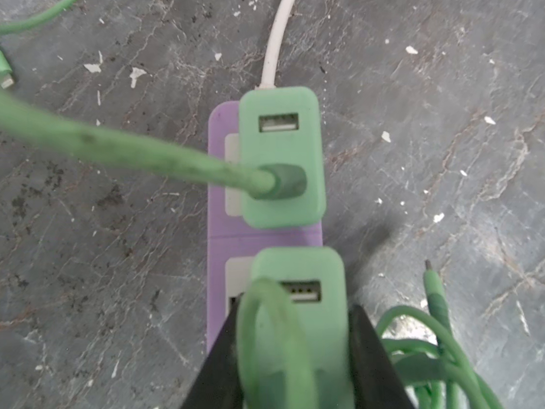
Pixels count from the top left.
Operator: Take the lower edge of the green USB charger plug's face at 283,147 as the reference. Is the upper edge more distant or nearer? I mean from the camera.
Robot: more distant
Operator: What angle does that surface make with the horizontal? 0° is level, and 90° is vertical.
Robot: 5°
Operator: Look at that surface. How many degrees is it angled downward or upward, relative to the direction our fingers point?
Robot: 43° up
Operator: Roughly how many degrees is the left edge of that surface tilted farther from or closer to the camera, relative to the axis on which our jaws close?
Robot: 1° closer
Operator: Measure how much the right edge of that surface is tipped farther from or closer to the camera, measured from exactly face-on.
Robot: 2° closer
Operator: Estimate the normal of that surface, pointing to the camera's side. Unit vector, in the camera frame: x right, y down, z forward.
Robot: (-0.06, -0.09, -0.99)
